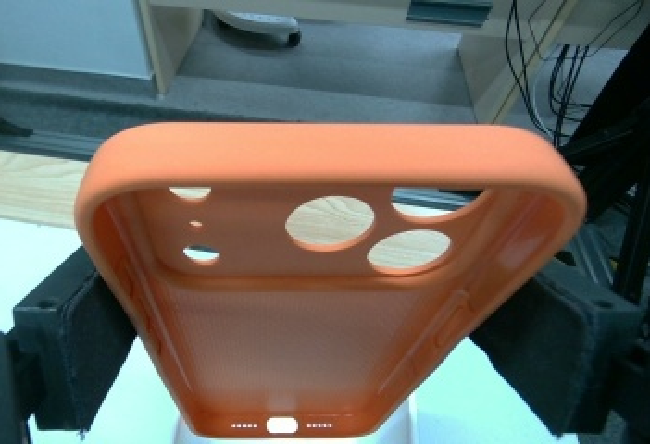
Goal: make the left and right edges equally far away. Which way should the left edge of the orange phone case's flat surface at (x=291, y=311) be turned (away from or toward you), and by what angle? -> turn it away from me by 3°
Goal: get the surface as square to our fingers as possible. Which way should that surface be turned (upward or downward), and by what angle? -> turn it upward by 29°
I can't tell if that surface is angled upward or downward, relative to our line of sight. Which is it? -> downward
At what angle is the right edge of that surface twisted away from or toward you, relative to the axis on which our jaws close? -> toward me by 1°
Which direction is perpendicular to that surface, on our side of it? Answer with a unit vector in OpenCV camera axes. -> x=0.09, y=0.73, z=-0.68
